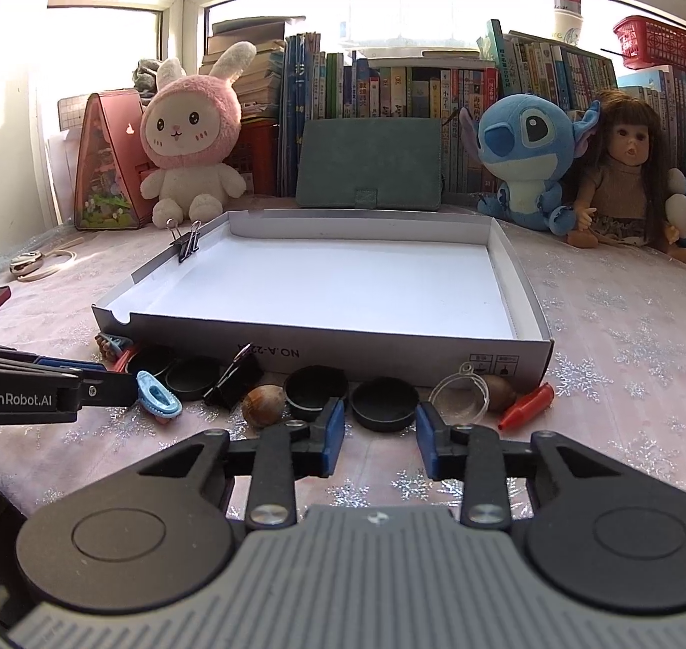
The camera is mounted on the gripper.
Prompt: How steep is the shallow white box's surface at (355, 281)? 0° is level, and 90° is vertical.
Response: 0°

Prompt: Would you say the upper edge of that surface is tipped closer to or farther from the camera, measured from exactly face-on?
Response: Farther

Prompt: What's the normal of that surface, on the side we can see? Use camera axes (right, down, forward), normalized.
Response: (-0.05, -0.84, -0.54)

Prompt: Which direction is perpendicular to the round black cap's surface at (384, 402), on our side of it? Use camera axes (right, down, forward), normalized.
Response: (-0.03, -0.82, -0.58)

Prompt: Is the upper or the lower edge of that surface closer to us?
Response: Lower

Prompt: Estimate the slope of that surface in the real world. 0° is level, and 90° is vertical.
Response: 3°

